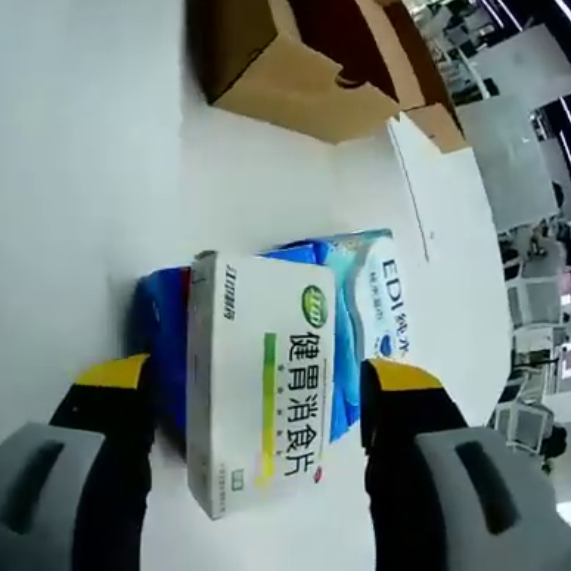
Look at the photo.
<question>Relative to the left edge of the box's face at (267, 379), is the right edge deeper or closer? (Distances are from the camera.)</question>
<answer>deeper</answer>
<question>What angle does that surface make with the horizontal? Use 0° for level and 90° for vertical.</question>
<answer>2°</answer>
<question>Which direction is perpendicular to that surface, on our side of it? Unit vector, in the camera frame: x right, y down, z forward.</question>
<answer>(0.61, -0.07, -0.79)</answer>
